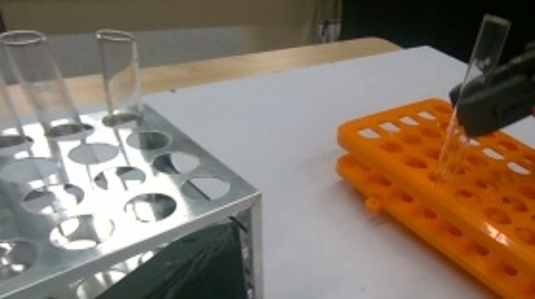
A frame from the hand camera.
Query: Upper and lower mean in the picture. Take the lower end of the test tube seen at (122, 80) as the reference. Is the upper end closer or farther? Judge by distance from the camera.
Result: closer
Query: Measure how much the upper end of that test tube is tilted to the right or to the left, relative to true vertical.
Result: to the right by 7°
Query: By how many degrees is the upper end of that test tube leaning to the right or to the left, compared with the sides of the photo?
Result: to the left by 5°
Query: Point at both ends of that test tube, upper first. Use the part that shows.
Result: (117, 31) and (126, 126)
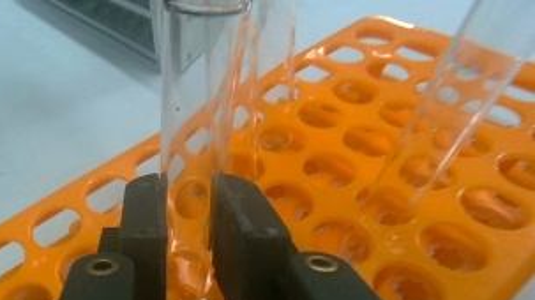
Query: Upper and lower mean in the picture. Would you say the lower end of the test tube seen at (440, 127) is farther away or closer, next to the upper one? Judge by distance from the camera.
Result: farther away
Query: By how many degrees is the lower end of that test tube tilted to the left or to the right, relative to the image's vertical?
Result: to the left by 34°
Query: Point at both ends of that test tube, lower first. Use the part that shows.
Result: (376, 224) and (526, 0)
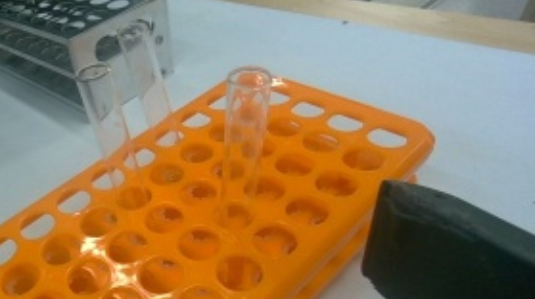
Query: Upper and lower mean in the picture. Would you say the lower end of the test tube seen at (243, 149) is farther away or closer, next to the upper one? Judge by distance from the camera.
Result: farther away
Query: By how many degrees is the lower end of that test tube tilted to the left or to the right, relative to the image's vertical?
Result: to the left by 6°
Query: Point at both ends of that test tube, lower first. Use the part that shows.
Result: (235, 228) and (251, 67)
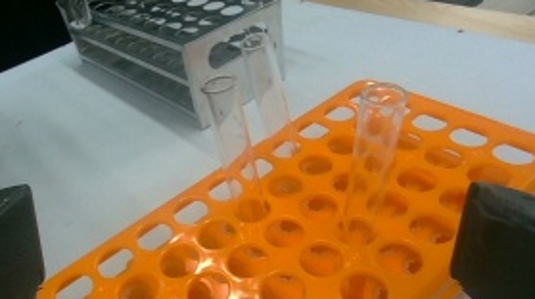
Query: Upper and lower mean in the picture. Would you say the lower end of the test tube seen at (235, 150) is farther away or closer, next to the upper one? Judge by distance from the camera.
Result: farther away
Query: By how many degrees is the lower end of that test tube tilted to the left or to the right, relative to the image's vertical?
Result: to the right by 15°
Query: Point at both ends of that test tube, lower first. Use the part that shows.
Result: (253, 221) and (215, 76)
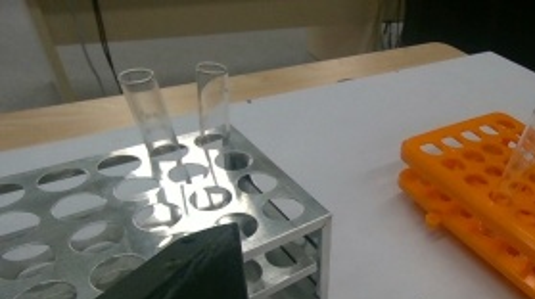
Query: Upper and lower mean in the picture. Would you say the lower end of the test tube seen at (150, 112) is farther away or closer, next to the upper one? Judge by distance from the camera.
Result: farther away
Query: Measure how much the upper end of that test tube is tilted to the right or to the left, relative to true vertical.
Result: to the left by 5°
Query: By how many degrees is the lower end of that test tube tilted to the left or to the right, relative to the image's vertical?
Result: to the right by 22°
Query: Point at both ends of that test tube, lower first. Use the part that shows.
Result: (166, 152) and (132, 69)
